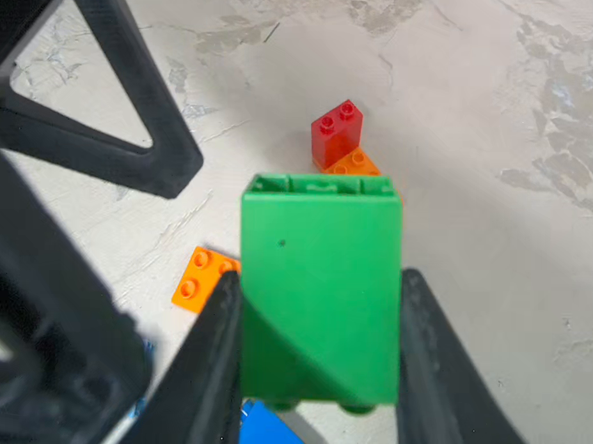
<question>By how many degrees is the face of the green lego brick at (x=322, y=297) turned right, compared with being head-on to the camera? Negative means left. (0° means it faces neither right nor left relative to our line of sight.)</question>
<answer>0</answer>
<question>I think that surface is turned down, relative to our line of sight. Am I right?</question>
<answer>yes</answer>
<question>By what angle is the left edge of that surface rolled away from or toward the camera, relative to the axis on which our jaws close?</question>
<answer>0 degrees</answer>
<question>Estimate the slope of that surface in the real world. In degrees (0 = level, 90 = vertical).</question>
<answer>42 degrees</answer>
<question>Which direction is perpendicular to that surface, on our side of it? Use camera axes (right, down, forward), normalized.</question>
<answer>x=-0.06, y=0.35, z=-0.93</answer>
